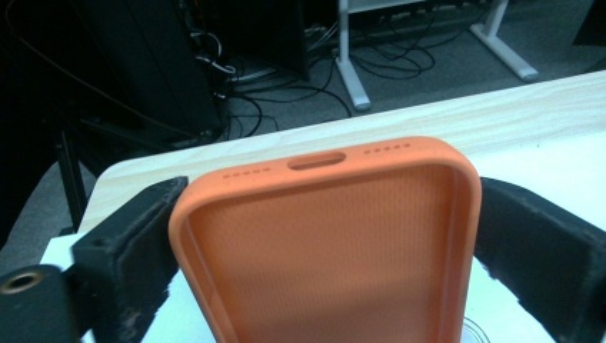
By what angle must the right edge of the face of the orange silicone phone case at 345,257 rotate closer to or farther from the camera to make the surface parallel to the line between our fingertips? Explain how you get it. Normal (right, down, forward): x=0.06, y=0.46, z=-0.88
Line between the fingertips: x=1.00, y=0.00, z=0.00
Result: turn it closer to the camera by 4°
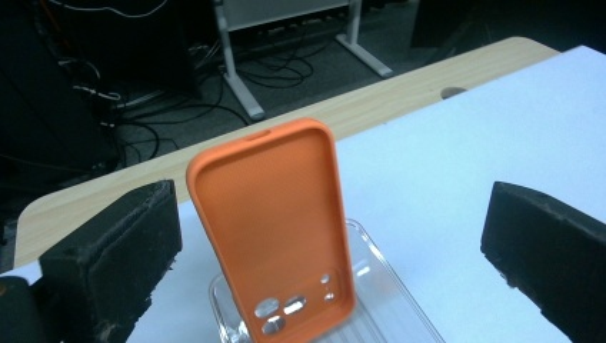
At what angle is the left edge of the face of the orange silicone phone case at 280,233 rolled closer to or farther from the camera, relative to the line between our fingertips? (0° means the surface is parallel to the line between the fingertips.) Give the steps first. Normal (right, down, forward): x=0.40, y=0.41, z=-0.82
Line between the fingertips: x=1.00, y=0.00, z=0.00
Result: closer to the camera by 24°
